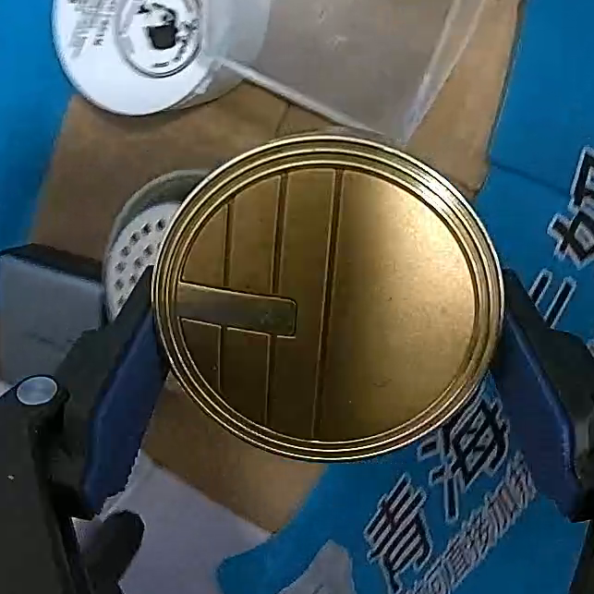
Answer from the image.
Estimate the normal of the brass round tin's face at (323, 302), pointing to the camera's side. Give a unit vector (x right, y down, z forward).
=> [-0.10, 0.11, -0.99]
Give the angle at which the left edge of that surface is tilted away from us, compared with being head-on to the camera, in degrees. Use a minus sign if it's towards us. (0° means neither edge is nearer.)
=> 3
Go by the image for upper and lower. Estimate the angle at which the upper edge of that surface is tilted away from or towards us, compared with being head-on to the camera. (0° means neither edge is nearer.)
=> 7 deg towards
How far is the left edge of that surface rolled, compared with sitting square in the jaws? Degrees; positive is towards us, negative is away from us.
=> -2
